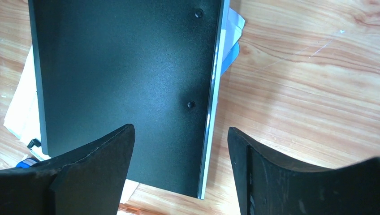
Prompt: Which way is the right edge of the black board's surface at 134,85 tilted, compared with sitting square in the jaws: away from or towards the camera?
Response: Towards.

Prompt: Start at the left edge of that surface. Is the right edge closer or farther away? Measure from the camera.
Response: Closer.

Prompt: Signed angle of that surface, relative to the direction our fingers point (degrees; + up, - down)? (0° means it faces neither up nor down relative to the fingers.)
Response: 36

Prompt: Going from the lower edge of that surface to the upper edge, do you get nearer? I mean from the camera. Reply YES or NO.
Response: YES

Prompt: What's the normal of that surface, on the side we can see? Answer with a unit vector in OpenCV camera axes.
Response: x=-0.27, y=0.24, z=-0.93

